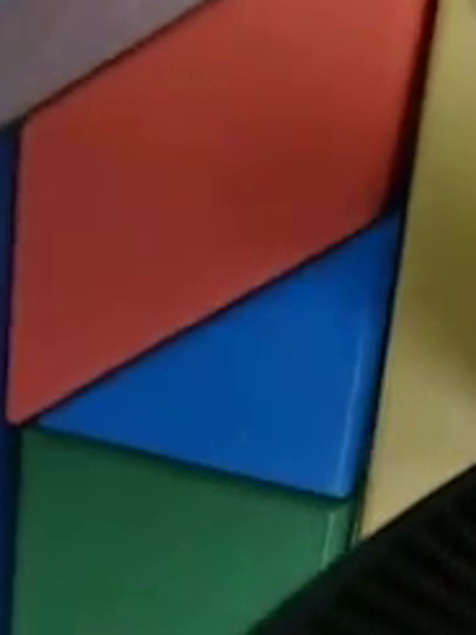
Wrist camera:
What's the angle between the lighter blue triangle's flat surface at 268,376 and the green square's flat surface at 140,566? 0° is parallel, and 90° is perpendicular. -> 3 degrees.
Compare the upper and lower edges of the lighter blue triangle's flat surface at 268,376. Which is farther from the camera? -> The lower edge.
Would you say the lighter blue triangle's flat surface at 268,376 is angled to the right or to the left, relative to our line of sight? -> To the left.
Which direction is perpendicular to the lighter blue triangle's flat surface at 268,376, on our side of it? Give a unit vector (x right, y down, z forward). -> x=-0.37, y=0.42, z=-0.83
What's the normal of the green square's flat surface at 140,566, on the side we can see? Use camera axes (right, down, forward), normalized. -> x=-0.38, y=0.46, z=-0.80
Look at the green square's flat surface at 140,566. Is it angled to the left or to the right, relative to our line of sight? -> To the left.
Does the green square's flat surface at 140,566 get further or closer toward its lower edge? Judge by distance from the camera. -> Further.
